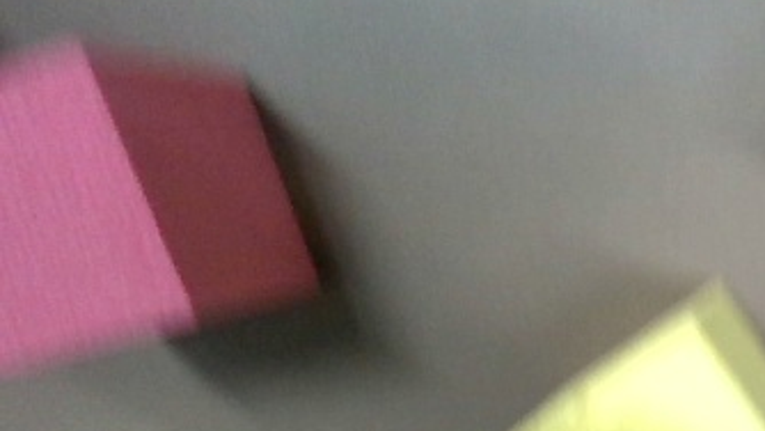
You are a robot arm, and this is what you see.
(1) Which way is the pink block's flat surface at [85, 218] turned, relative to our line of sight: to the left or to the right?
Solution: left
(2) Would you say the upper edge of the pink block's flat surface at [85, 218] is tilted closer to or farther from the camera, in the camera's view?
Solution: closer
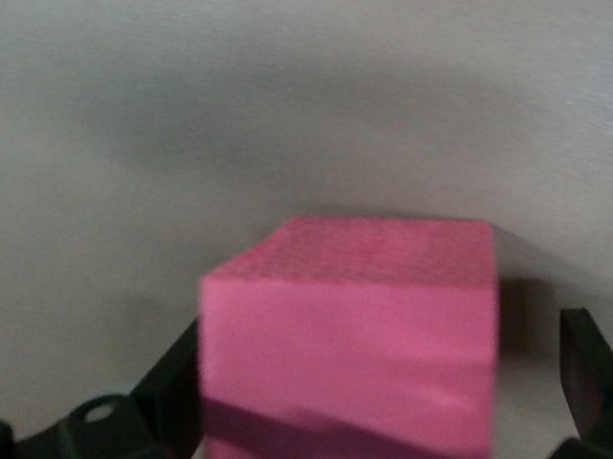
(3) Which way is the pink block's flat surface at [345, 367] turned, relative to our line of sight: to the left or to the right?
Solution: left
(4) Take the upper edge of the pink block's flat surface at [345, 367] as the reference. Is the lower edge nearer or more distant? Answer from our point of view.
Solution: more distant
